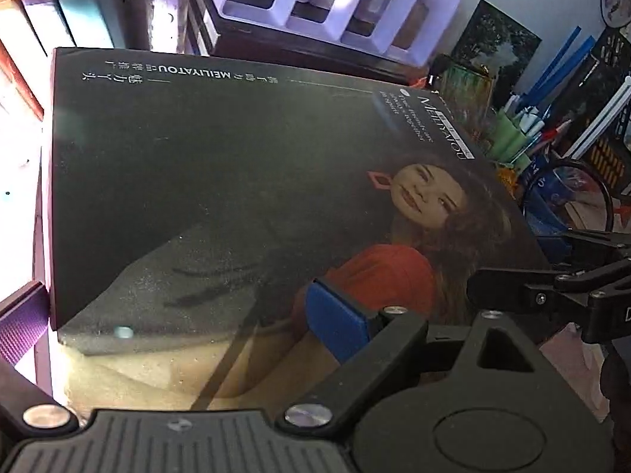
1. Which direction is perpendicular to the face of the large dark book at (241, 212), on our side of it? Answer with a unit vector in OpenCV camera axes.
(0.48, -0.49, -0.73)
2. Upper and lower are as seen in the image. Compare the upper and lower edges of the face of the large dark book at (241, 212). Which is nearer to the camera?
the lower edge
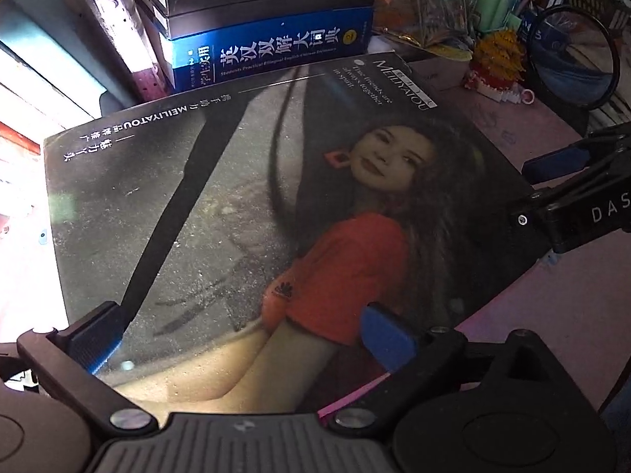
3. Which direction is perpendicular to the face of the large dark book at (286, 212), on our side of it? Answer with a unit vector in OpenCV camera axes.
(0.18, -0.53, -0.83)
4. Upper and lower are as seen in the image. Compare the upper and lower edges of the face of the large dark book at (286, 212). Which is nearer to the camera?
the lower edge
